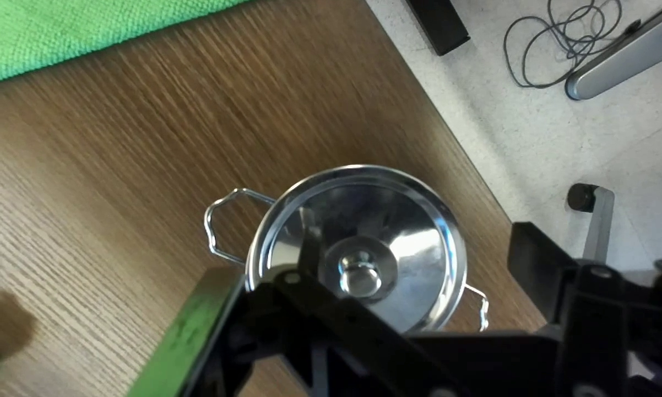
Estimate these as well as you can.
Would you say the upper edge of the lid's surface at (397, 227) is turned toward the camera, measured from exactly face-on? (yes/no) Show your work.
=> Normal (right, down, forward): x=-0.01, y=0.18, z=-0.98
Result: yes
